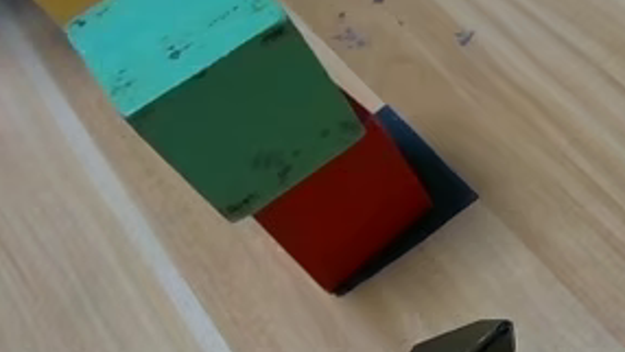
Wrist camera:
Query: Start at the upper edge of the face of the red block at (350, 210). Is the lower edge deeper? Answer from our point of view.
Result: Yes.
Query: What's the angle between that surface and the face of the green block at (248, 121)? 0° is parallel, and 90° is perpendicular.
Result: 5 degrees.
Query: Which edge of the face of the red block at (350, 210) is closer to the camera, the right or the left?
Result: Left.
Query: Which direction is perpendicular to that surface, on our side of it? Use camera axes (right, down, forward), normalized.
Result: [0.47, 0.45, -0.76]
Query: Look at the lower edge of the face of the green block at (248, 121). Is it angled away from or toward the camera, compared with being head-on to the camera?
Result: Away.
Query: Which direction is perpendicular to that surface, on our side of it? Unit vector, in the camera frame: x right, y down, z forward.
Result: [0.41, 0.50, -0.77]
